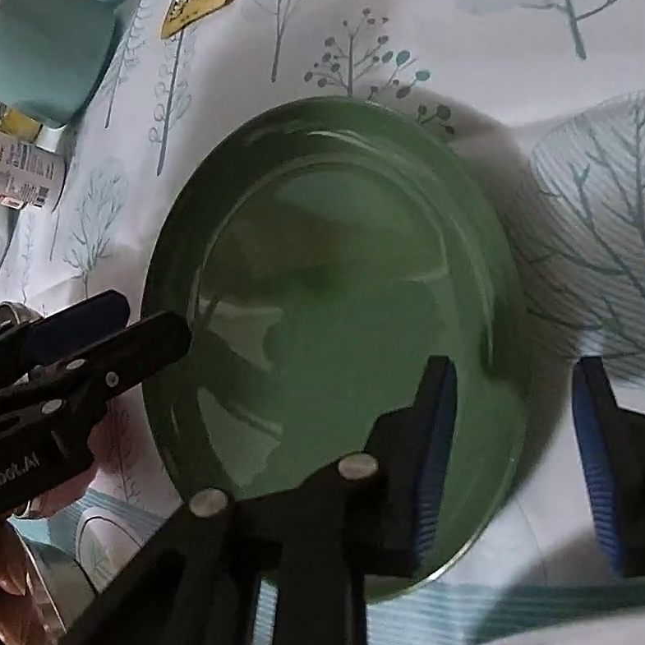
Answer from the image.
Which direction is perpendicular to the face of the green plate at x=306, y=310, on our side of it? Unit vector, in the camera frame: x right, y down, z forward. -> (-0.62, -0.01, -0.79)
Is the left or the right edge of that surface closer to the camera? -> the right edge
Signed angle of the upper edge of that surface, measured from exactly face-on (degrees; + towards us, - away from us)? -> -3
